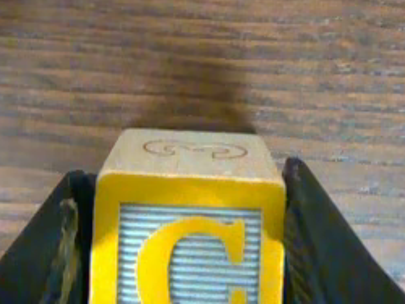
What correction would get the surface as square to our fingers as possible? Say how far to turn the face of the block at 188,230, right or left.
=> turn it right by 1°
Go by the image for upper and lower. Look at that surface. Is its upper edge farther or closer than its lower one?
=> closer
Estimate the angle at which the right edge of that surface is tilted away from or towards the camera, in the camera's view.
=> away from the camera by 1°
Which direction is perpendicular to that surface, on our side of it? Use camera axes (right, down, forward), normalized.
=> x=0.04, y=0.27, z=-0.96
